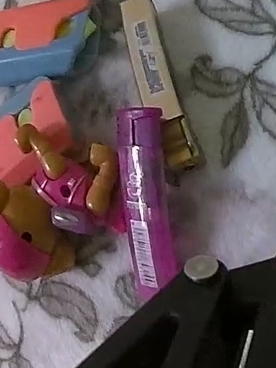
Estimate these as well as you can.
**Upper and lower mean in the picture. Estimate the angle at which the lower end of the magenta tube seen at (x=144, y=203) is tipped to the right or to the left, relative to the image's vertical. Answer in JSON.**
{"direction": "right", "degrees": 7}

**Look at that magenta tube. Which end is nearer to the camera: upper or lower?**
The upper end.

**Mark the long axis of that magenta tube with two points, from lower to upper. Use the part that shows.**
(x=160, y=299) and (x=138, y=106)

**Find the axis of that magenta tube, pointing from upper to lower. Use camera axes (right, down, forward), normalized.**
x=0.06, y=0.99, z=0.11

